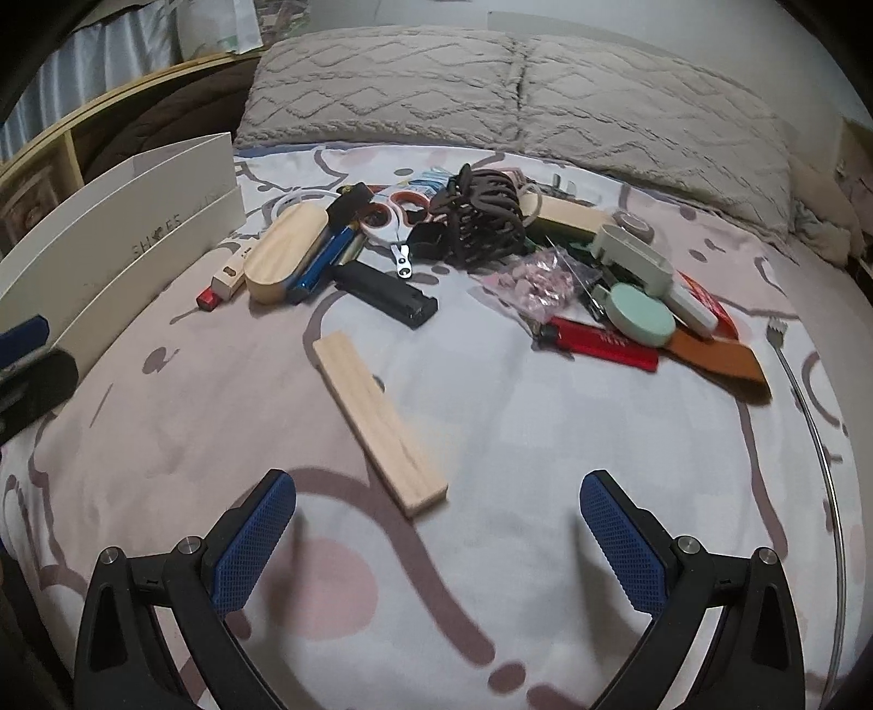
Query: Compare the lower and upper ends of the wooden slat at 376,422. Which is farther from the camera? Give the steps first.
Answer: Ends: lower 431,506; upper 325,335
Axis, upper to lower (right, down, forward): (0.55, 0.64, -0.54)
Result: Upper.
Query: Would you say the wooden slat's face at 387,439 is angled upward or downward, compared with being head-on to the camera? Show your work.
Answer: Normal (right, down, forward): (0.04, -0.66, -0.75)
Result: Up.
